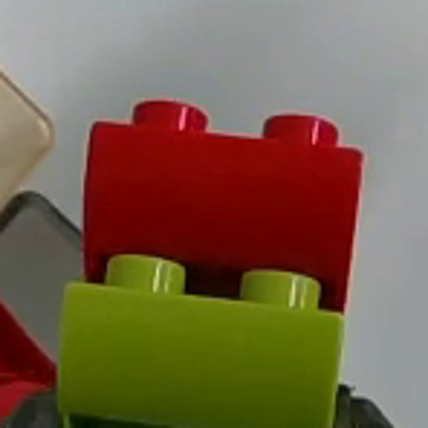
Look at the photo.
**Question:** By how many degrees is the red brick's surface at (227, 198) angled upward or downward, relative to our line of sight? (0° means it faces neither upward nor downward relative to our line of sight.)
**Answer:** 5° down

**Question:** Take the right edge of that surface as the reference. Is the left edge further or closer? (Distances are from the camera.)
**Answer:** Further

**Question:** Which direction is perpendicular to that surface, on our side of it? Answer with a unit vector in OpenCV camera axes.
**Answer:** (-0.16, 0.11, -0.98)

